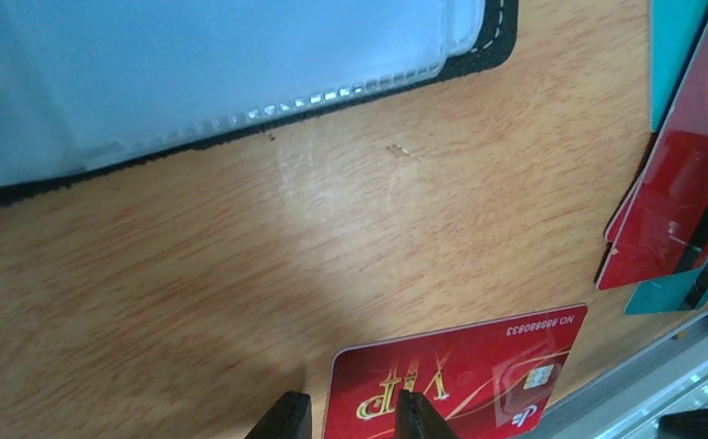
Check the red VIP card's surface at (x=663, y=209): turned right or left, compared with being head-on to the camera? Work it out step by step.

Normal (right, down, forward): [0.40, 0.39, -0.83]
Result: Right.

